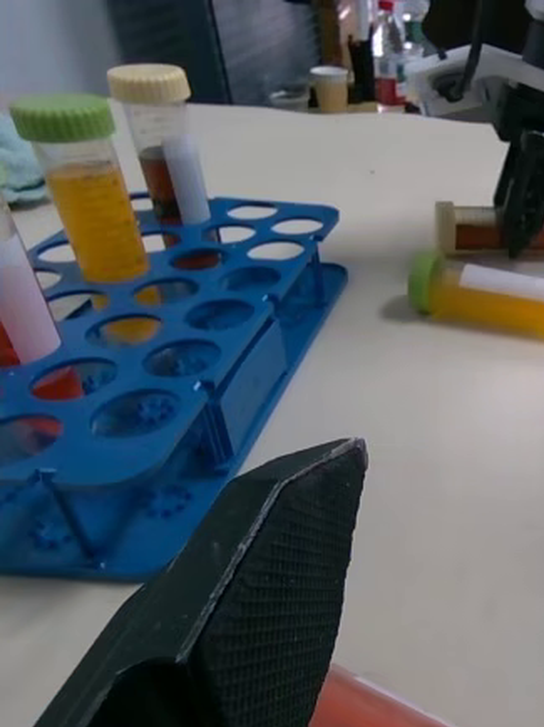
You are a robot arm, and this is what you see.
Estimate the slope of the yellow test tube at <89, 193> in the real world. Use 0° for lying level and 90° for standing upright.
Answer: 89°
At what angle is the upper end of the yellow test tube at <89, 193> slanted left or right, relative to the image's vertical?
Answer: left by 18°
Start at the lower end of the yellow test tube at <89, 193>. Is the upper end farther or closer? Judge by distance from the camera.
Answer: closer
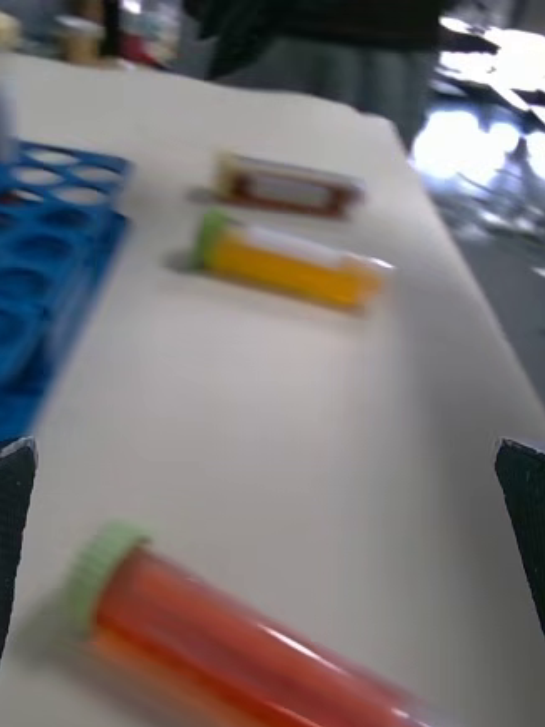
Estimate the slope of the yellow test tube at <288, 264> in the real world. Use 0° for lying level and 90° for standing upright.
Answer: 3°
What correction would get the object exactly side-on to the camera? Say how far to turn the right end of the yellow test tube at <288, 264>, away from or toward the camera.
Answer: turn it away from the camera by 4°
